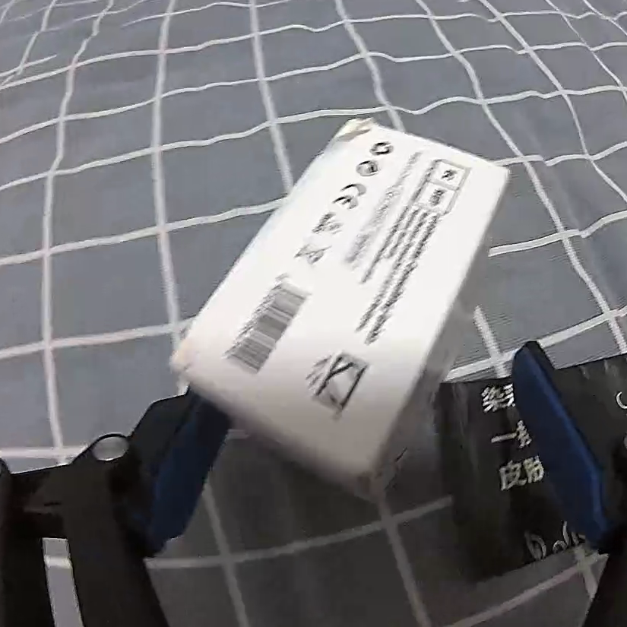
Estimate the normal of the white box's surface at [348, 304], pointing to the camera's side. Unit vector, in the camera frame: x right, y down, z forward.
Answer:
x=-0.08, y=-0.41, z=-0.91
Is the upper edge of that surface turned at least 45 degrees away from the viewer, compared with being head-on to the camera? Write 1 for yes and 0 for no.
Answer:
0
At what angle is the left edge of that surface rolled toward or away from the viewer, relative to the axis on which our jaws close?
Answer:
Toward by 1 degree.
